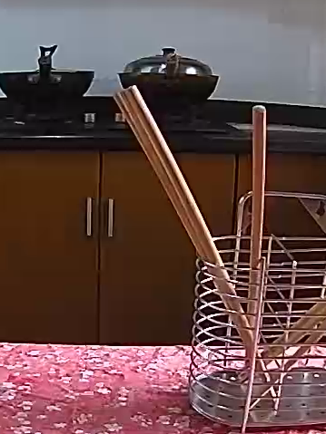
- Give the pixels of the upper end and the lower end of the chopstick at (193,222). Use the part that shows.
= (123,88) and (259,358)
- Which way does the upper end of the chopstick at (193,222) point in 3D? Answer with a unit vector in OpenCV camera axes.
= (-0.45, -0.85, -0.28)
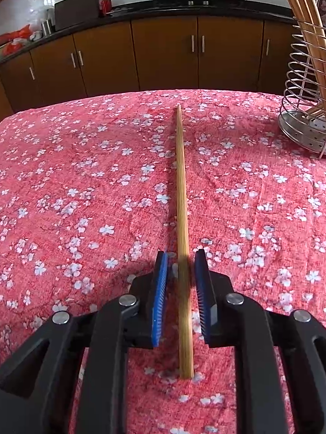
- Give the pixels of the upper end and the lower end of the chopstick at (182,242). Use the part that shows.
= (178,104) and (187,379)
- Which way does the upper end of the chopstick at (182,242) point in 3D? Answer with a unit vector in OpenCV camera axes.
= (0.03, -0.82, 0.58)
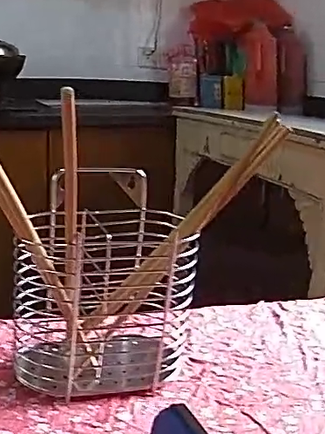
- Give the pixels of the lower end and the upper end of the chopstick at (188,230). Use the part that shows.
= (87,334) and (283,121)
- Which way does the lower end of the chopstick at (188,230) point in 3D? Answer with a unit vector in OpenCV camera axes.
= (-0.67, 0.72, 0.16)
